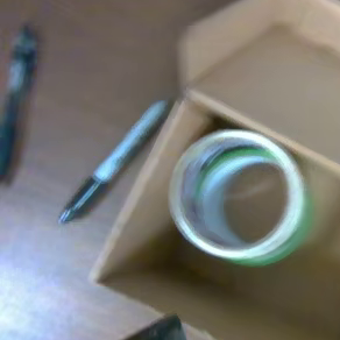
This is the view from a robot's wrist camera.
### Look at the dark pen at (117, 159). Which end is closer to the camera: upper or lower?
upper

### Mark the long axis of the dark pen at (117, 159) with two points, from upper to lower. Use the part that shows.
(167, 101) and (62, 224)

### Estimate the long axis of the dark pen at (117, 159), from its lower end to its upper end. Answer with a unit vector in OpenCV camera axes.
(0.60, -0.78, -0.21)

